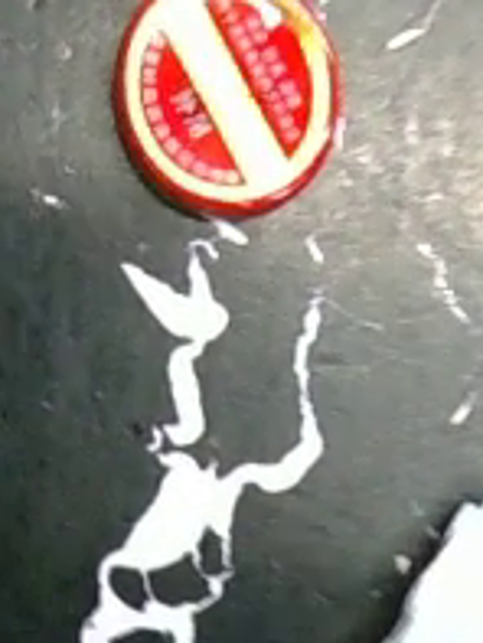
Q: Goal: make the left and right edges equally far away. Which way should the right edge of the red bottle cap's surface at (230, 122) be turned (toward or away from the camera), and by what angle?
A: Turn it 5° toward the camera.
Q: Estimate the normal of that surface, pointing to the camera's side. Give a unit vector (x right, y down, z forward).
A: (0.09, -0.02, -1.00)
